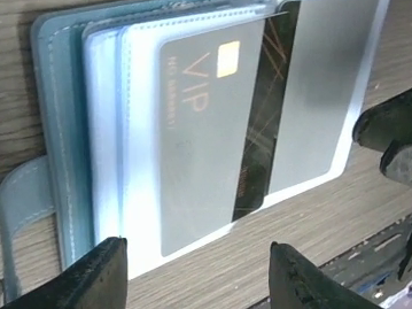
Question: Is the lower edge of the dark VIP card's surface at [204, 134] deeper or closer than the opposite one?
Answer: deeper

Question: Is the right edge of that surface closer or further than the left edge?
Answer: further

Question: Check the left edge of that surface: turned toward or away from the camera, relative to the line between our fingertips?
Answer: toward

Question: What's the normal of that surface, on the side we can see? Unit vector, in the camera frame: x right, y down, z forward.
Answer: [0.64, 0.45, -0.63]

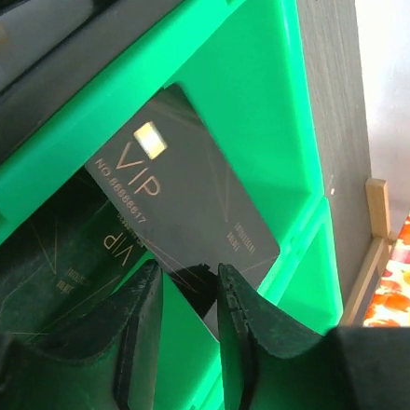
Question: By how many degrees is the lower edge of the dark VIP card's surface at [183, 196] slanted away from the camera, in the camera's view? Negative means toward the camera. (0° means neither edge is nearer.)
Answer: 6

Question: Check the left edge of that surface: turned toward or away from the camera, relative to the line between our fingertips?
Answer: toward

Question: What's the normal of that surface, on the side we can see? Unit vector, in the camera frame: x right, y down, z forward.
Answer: [0.66, 0.10, -0.74]

